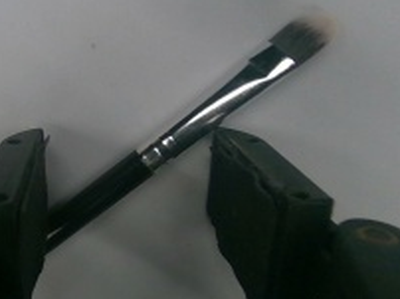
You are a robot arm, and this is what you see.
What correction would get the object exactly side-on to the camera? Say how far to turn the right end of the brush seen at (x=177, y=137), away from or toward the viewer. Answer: Turn it 3° toward the viewer
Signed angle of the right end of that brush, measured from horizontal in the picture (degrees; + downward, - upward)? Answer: -37
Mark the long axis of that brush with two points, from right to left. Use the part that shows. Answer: (x=331, y=20) and (x=41, y=240)
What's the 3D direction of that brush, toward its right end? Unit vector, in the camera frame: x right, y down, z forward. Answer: (0.79, -0.61, 0.07)
